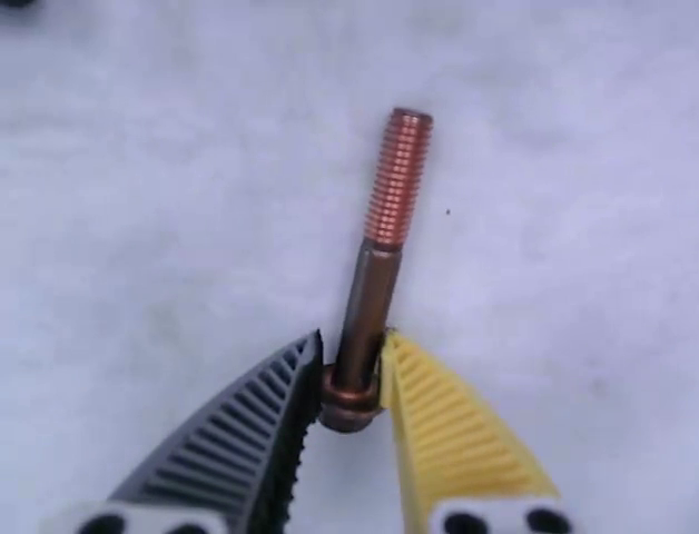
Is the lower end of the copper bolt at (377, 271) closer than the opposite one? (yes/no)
No.
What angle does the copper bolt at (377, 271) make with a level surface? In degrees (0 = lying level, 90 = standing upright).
7°.
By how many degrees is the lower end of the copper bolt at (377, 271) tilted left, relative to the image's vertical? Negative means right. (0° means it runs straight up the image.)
13
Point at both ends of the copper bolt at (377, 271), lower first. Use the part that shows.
(340, 432) and (414, 110)
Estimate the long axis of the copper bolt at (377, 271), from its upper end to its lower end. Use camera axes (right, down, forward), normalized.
[-0.20, 0.94, 0.27]
